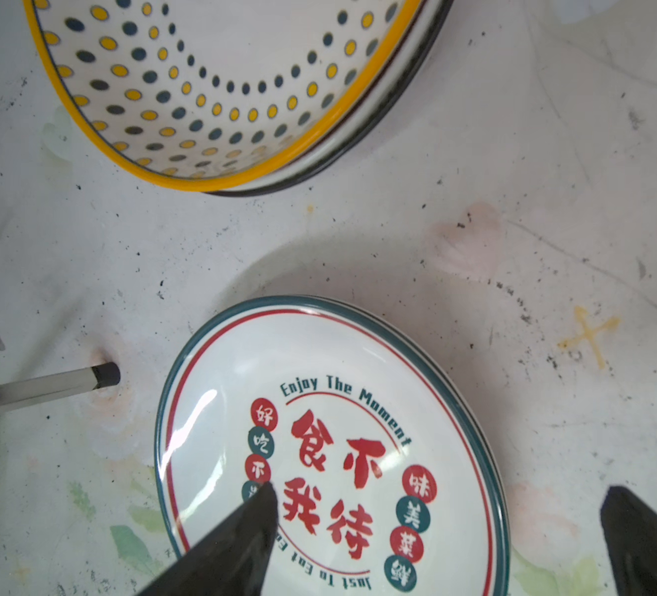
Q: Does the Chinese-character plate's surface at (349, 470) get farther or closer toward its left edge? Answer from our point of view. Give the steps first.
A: Normal (right, down, forward): x=-0.58, y=0.09, z=-0.81
Result: farther
